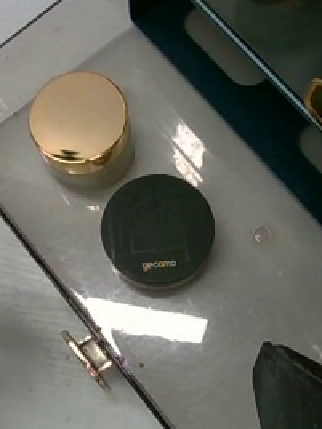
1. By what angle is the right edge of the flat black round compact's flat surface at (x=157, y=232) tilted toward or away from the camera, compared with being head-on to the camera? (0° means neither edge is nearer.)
1° away from the camera
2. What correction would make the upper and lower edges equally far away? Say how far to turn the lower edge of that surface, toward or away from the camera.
Turn it 16° away from the camera
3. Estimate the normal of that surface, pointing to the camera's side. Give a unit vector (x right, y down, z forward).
[0.02, -0.30, -0.95]
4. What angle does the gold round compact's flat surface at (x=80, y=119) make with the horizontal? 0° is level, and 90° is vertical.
2°
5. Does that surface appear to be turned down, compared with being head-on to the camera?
No
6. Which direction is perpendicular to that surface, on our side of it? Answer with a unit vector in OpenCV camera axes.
[0.02, -0.28, -0.96]
